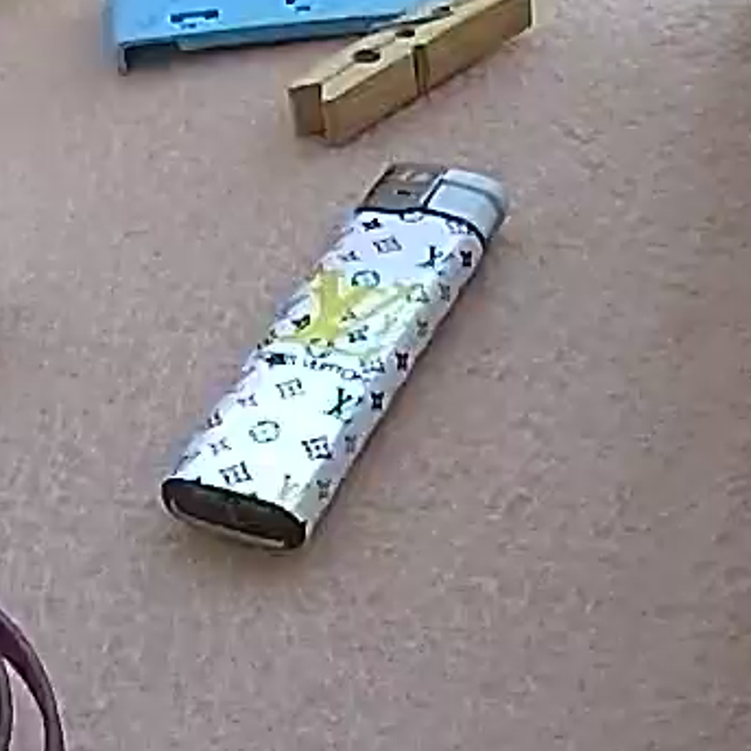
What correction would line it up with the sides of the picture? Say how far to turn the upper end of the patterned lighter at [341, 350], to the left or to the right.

Turn it 33 degrees left.

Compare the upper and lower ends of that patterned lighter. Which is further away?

Upper.

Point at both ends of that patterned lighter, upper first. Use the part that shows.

[467, 162] and [221, 544]

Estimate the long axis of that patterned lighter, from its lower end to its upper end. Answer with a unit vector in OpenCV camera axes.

x=0.39, y=-0.67, z=0.63

